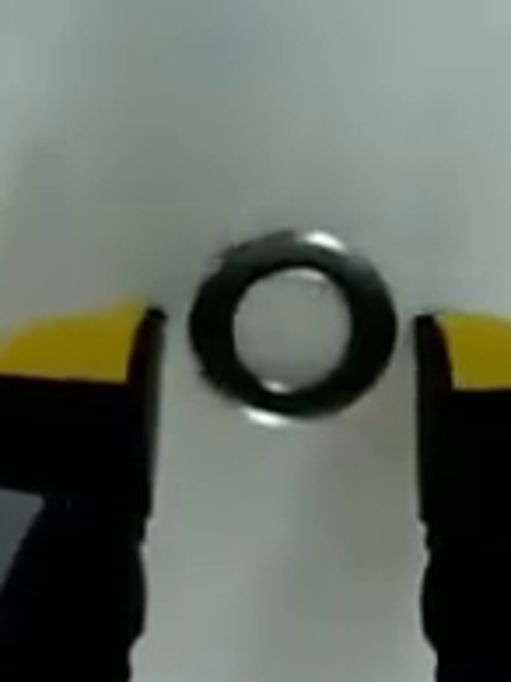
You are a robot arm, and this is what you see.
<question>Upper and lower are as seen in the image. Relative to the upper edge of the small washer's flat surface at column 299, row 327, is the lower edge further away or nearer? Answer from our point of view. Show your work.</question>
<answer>Normal (right, down, forward): x=-0.04, y=0.24, z=-0.97
Result: further away</answer>
